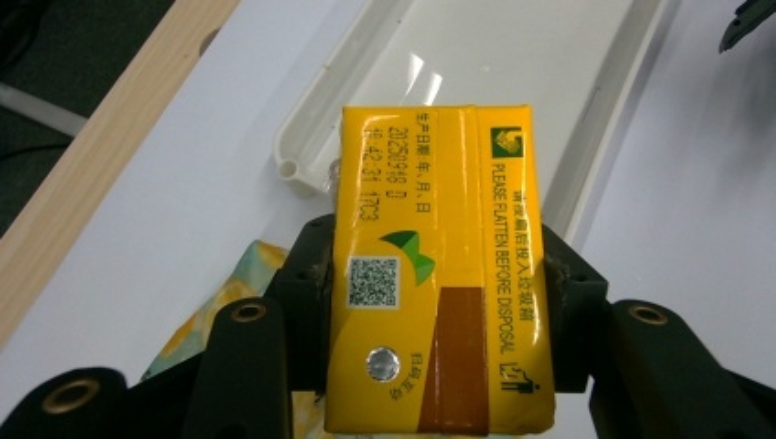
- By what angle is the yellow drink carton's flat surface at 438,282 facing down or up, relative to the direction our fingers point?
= up by 35 deg
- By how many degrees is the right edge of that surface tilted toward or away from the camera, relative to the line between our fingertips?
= toward by 2 deg
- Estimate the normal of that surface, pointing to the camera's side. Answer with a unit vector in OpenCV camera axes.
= (-0.04, -0.28, -0.96)
